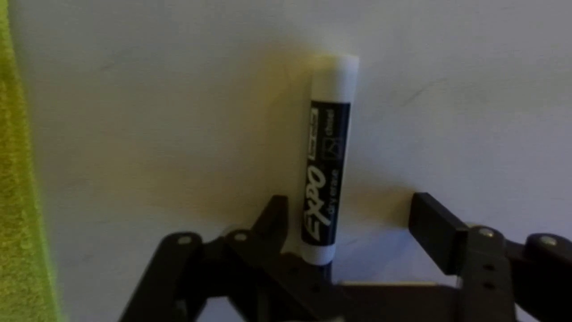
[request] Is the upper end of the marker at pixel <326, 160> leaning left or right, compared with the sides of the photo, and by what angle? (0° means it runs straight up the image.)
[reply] Right by 6 degrees.
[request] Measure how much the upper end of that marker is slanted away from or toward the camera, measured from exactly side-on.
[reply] Toward by 16 degrees.
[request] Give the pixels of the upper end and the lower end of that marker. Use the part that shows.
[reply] <336, 54> and <316, 265>
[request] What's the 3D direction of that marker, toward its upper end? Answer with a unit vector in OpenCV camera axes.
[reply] [0.06, -0.96, -0.26]
